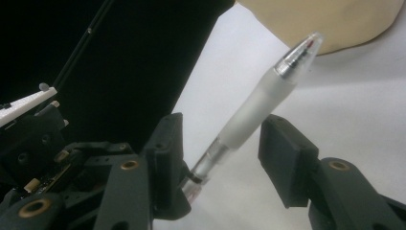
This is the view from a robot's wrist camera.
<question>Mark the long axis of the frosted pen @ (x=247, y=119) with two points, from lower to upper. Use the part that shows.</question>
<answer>(x=182, y=194) and (x=319, y=34)</answer>
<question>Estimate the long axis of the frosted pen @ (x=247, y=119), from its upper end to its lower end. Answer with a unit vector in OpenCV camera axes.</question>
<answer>(-0.44, 0.67, 0.59)</answer>
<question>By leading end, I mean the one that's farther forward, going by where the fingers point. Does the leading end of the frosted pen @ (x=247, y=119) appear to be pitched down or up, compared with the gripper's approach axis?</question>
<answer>down</answer>
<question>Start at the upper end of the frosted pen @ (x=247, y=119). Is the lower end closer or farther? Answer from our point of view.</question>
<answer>farther</answer>
